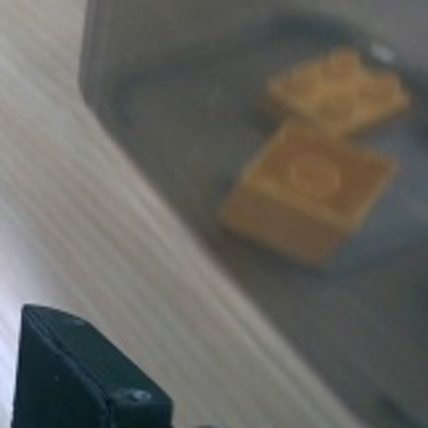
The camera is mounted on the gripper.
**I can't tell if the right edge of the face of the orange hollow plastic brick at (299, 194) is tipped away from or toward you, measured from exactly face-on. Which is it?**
Toward.

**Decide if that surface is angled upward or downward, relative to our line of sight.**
Down.

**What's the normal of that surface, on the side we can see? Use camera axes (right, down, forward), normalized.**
x=-0.75, y=0.36, z=-0.55

